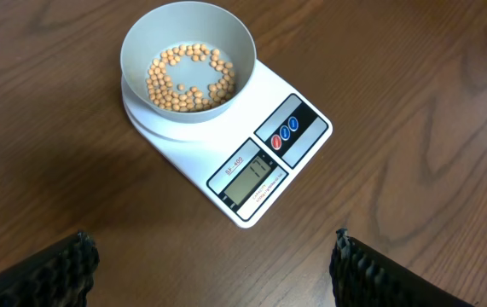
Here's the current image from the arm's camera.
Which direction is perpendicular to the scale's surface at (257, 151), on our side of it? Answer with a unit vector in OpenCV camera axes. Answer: (0.21, -0.25, -0.95)
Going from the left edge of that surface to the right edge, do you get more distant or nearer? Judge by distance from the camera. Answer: More distant
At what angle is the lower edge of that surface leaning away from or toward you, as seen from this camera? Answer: 15 degrees toward me
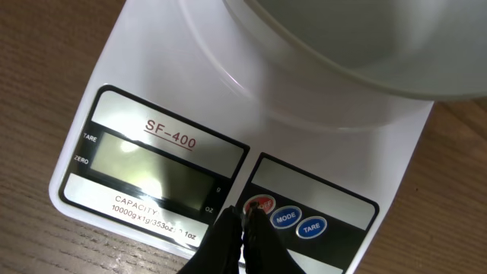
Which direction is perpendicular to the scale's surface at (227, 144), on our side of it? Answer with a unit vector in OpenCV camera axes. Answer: (0.10, 0.13, -0.99)
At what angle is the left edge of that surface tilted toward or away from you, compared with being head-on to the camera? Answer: 2 degrees toward me
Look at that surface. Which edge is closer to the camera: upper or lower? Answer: The upper edge
